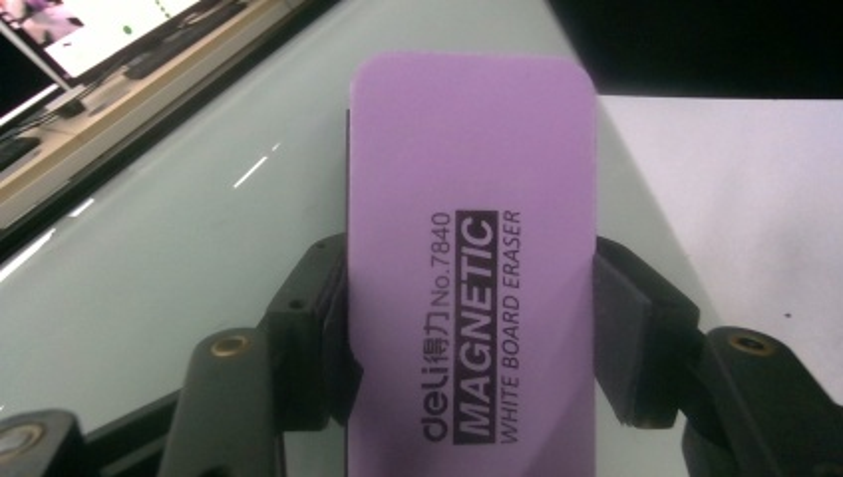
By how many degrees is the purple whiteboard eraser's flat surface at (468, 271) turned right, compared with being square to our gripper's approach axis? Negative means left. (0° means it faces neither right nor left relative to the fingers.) 4
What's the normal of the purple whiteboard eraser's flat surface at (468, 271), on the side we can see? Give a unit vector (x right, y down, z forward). (0.06, -0.02, -1.00)
